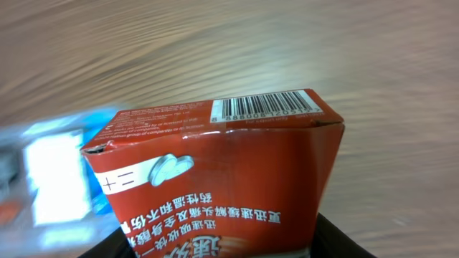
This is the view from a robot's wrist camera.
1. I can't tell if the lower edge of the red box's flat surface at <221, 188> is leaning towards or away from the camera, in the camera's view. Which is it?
Away from the camera.
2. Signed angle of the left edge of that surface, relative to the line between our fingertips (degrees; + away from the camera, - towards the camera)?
-1
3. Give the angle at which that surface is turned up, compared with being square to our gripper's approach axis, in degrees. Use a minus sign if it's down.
3
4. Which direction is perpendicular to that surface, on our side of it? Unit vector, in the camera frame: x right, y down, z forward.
[0.02, 0.38, -0.93]
